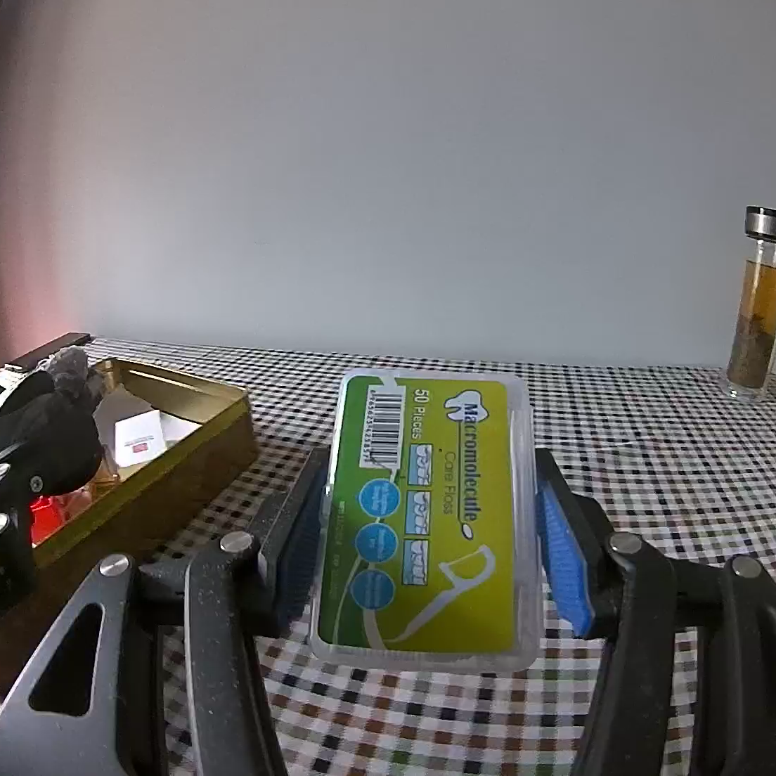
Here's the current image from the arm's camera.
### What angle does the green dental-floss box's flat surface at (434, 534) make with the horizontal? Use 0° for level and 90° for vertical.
36 deg

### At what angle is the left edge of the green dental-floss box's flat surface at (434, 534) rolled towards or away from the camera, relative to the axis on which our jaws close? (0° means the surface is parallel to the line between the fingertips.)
0 deg

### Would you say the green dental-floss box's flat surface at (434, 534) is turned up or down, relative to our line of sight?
up

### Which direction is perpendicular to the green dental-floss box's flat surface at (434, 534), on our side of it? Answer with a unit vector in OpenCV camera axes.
x=-0.07, y=-0.50, z=-0.86

